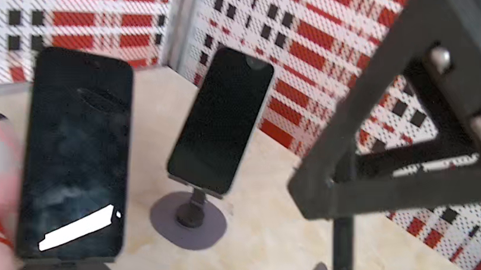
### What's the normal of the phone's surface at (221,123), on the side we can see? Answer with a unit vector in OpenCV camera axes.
[0.01, -0.30, -0.95]

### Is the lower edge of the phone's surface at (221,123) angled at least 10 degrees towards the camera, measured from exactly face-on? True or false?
true

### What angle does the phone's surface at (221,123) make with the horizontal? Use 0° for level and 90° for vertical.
45 degrees

